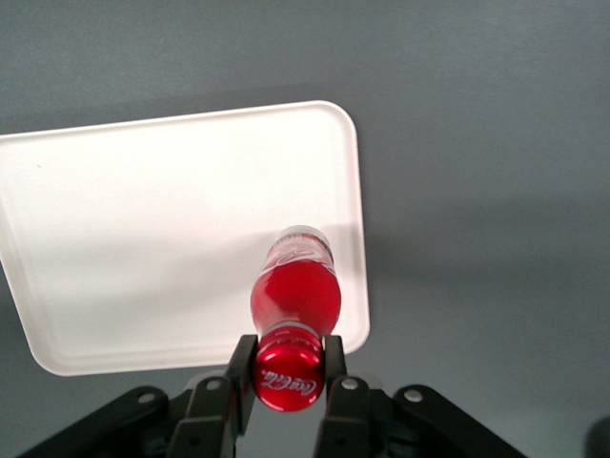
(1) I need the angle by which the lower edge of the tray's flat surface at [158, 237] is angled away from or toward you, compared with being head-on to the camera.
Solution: 16 degrees away from me
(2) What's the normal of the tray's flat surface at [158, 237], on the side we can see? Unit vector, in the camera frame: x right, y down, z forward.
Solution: (-0.01, 0.24, -0.97)
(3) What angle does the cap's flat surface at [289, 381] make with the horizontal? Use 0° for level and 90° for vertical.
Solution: 9 degrees
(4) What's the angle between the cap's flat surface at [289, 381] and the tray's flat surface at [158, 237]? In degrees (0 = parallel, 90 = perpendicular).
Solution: 9 degrees
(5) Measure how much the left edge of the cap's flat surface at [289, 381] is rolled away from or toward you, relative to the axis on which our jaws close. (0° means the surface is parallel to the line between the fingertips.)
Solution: 2 degrees toward me
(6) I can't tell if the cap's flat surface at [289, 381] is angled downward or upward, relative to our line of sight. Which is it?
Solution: Downward
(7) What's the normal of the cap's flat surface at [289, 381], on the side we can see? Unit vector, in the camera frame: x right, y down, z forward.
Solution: (0.02, 0.09, -1.00)
